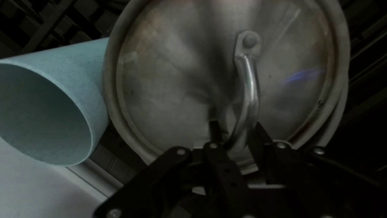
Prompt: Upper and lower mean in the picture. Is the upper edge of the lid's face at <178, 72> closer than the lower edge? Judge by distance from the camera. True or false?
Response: true

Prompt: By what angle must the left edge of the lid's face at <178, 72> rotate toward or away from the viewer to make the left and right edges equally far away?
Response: turn it 8 degrees toward the viewer

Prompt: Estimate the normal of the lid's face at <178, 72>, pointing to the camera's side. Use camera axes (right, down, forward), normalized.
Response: x=-0.06, y=0.45, z=-0.89

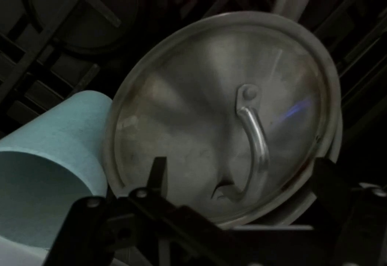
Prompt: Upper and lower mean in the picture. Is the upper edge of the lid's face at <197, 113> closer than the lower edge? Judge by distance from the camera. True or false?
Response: true

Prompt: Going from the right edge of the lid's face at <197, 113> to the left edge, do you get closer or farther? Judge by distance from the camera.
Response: closer

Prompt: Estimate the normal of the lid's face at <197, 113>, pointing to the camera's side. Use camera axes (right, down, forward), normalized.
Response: x=0.17, y=0.43, z=-0.89

